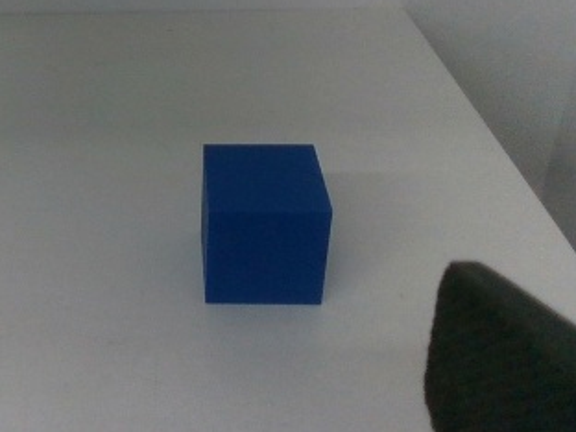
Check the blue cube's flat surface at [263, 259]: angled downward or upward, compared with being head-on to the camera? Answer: Down
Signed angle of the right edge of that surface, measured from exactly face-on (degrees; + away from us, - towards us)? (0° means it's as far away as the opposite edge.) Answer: 4
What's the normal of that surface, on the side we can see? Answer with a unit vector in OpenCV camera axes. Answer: (0.07, 0.74, -0.67)
